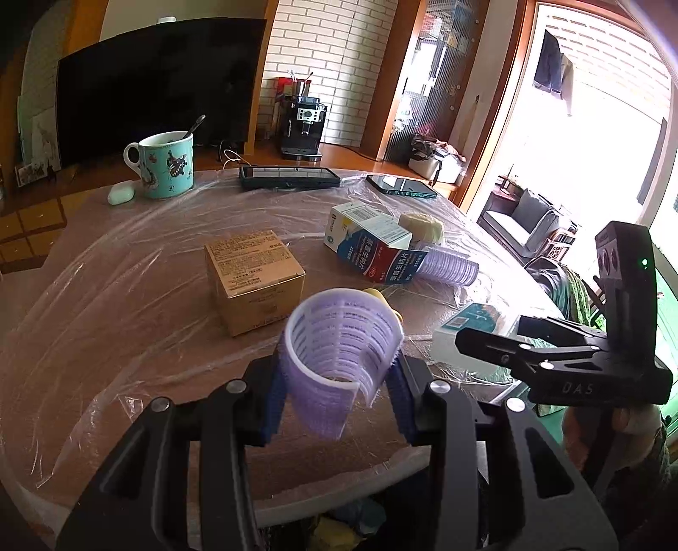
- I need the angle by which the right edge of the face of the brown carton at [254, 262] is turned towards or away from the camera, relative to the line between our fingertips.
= away by 13°
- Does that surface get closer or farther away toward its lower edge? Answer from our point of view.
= closer
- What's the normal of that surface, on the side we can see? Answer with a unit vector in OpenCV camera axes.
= (0.25, -0.71, -0.66)
